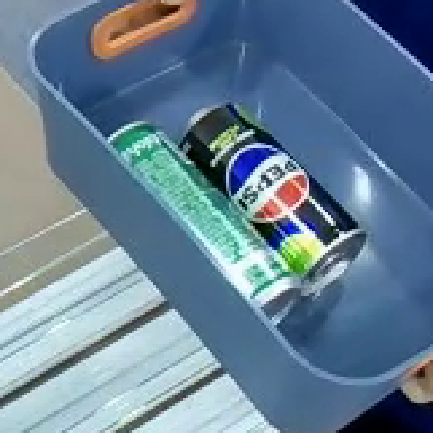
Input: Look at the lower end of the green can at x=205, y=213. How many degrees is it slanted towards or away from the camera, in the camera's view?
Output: 23 degrees towards the camera
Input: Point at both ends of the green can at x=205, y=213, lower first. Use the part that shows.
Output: x=286, y=304 and x=122, y=125
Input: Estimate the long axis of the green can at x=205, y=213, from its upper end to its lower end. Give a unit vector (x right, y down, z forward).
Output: (0.63, 0.69, -0.37)
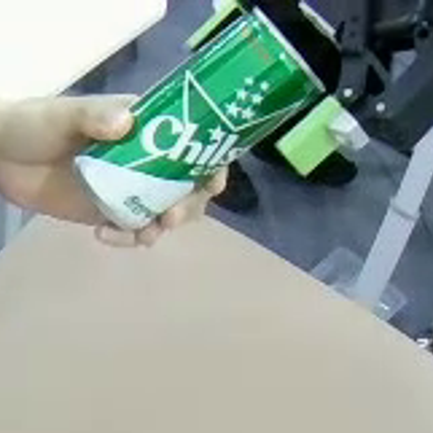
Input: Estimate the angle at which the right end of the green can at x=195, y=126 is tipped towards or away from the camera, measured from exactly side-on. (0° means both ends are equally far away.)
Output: 17 degrees towards the camera
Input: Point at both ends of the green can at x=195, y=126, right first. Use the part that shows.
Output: x=286, y=42 and x=103, y=212
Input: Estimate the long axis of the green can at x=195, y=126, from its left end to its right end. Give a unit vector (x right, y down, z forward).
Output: (0.72, -0.61, -0.33)
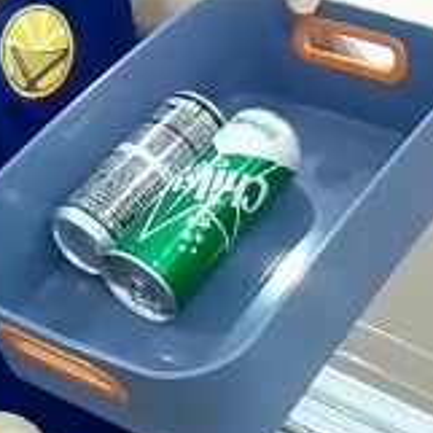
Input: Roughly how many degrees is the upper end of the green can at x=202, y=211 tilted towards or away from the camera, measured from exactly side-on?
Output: 28 degrees away from the camera
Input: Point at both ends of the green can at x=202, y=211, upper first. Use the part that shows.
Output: x=284, y=122 and x=124, y=303
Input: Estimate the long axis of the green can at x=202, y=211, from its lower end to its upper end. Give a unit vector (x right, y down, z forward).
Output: (0.58, -0.67, 0.47)
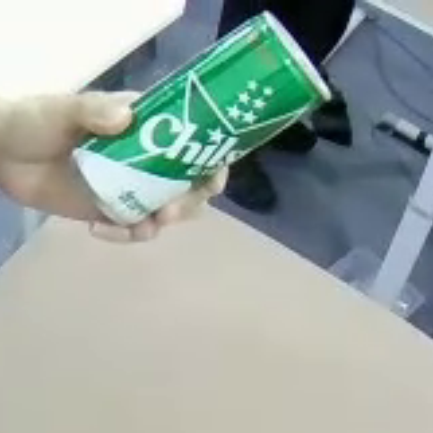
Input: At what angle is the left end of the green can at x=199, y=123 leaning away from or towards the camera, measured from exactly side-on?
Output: 22 degrees away from the camera
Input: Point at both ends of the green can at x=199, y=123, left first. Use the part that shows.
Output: x=98, y=203 and x=300, y=47
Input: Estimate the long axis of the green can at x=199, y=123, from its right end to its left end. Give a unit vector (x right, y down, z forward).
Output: (-0.74, 0.53, 0.41)
